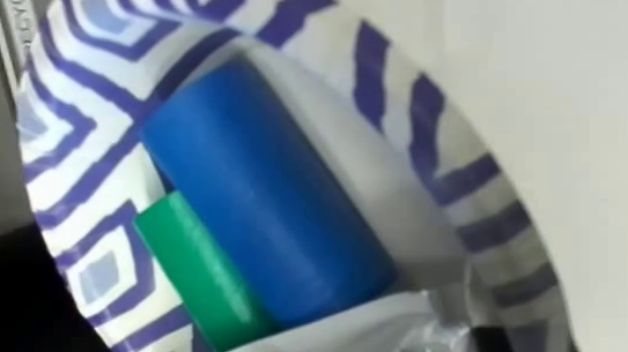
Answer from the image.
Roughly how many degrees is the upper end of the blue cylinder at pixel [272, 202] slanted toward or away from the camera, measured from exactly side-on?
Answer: away by 4 degrees
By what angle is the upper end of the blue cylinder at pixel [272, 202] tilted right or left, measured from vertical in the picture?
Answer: left by 36 degrees
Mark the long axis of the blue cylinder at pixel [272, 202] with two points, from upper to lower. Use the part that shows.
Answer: [186, 85] and [355, 314]
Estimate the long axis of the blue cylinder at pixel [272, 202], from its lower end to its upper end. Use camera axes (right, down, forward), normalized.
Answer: x=-0.59, y=-0.81, z=0.06
